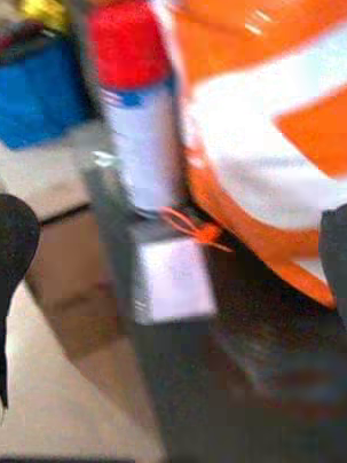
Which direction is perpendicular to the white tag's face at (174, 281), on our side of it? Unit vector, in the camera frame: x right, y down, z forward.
[-0.10, -0.65, -0.75]
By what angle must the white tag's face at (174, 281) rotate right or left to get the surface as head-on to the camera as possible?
Turn it right by 7 degrees
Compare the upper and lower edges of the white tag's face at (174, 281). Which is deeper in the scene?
Upper
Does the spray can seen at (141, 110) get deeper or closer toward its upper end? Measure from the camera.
Closer
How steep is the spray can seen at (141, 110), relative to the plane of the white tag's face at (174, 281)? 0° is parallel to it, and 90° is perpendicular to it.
88 degrees
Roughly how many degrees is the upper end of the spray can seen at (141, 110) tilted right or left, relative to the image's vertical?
Left by 11 degrees
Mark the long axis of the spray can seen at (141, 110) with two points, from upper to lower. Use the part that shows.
(119, 1) and (161, 212)
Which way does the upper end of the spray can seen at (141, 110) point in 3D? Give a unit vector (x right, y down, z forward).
[-0.12, -0.67, -0.73]
